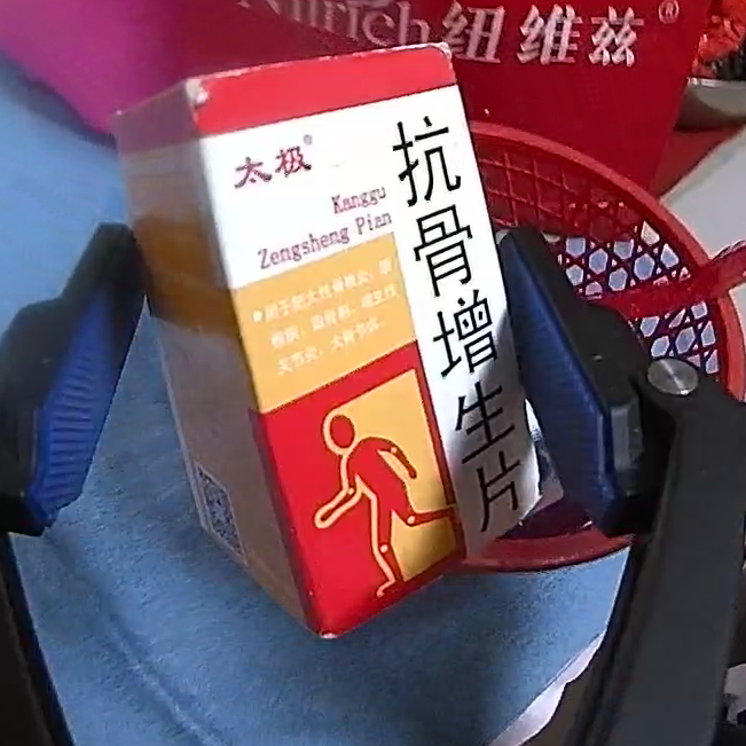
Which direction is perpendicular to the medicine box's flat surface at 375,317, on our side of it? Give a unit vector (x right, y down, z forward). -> [0.55, 0.17, -0.81]
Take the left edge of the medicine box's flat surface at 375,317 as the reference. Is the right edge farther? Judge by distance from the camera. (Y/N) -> Y
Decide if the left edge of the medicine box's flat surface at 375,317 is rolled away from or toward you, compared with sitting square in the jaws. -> Toward me.
